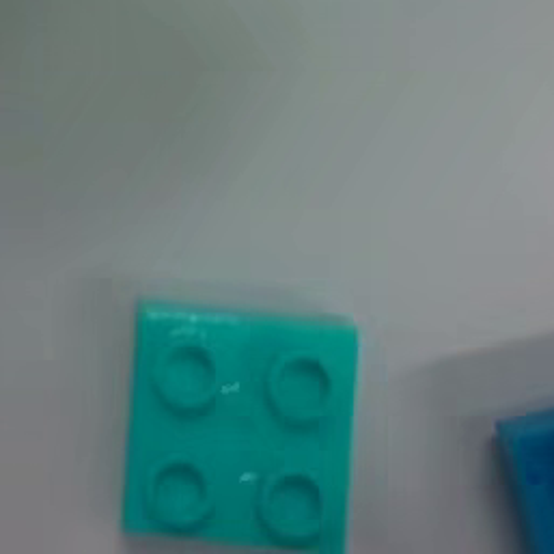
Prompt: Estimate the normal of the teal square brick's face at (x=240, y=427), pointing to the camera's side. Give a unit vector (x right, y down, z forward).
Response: (0.07, 0.14, -0.99)

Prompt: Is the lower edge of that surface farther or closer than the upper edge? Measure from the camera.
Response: Farther.

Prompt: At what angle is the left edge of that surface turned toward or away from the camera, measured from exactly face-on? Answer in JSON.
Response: {"direction": "toward", "degrees": 3}

